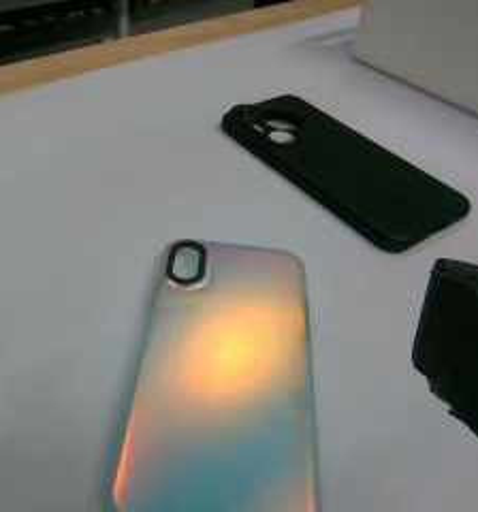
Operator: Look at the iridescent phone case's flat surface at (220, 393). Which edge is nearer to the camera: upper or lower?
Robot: The lower edge.
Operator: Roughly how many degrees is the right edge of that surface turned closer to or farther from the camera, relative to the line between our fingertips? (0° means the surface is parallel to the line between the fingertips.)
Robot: Farther from the camera by 1°.
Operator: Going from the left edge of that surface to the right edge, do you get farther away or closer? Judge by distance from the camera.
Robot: Farther away.
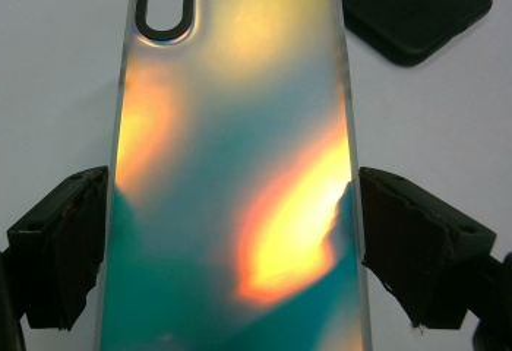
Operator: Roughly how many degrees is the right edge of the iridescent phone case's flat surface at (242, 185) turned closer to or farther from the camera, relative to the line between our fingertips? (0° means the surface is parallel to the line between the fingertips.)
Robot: 0°.
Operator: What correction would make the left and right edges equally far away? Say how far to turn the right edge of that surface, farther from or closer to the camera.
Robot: Turn it closer to the camera by 7°.
